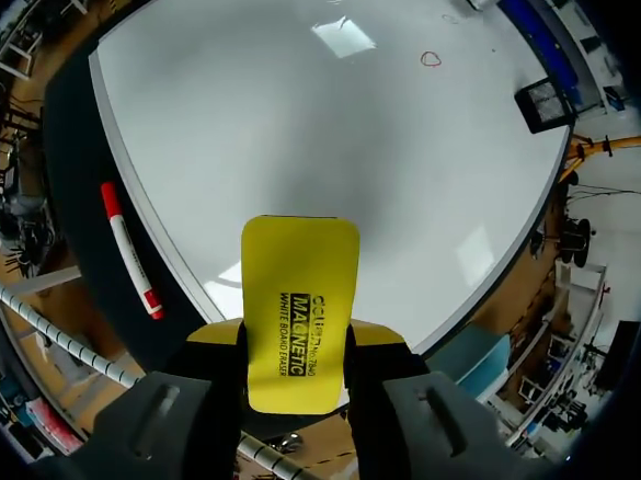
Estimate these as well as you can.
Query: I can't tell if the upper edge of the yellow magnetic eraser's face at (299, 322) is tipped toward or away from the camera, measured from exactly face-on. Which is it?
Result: Toward.
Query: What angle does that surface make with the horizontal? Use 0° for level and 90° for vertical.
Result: 4°.
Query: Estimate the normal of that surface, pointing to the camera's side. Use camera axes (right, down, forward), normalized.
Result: x=0.10, y=0.10, z=-0.99
